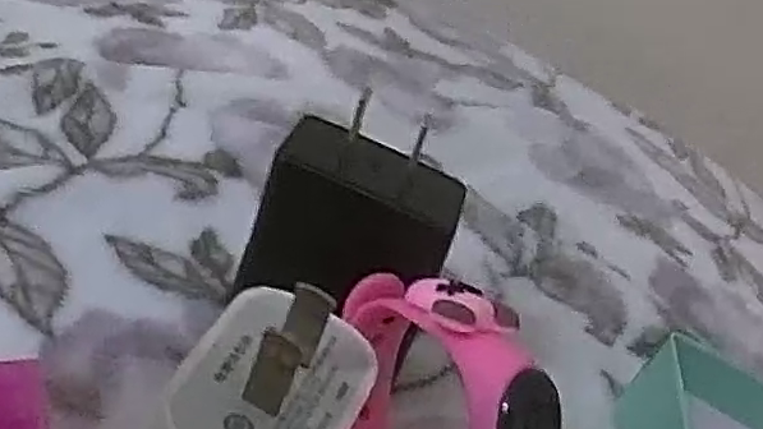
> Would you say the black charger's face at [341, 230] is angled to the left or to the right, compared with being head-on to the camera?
Left
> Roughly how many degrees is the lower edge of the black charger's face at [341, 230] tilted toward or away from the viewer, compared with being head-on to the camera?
22° away
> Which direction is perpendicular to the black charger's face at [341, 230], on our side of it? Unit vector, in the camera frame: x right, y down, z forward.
(-0.21, 0.33, -0.92)
